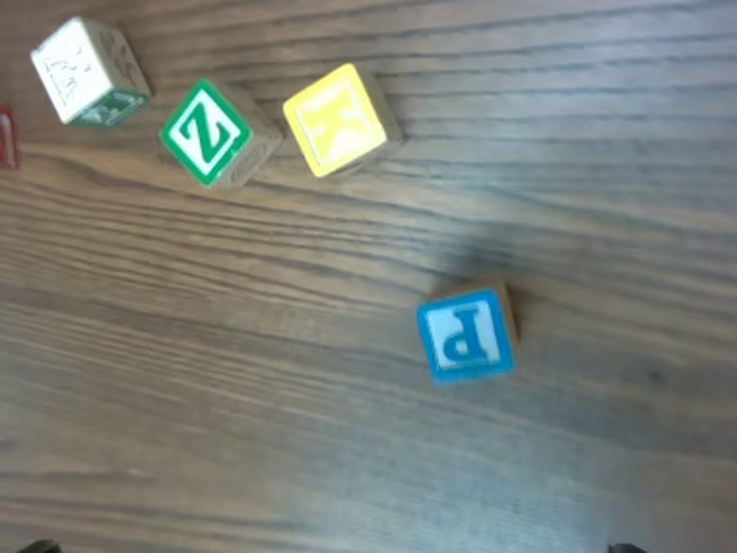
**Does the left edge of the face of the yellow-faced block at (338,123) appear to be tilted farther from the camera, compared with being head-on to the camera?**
Yes

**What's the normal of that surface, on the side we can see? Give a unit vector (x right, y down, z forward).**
[-0.29, 0.16, -0.94]

